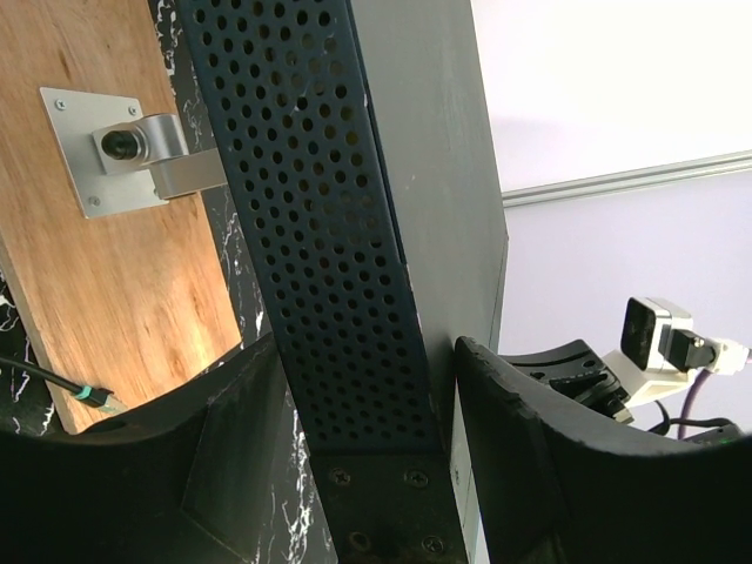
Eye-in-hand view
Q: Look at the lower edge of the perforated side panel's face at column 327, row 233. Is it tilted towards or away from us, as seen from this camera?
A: Away from us.
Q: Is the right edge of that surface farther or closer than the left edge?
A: Closer.
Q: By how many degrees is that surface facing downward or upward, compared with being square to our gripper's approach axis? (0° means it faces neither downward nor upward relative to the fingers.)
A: 29° upward.
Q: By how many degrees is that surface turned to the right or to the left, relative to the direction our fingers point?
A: 18° to the left.
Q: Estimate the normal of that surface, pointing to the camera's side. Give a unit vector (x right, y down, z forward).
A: x=-0.28, y=0.32, z=-0.91
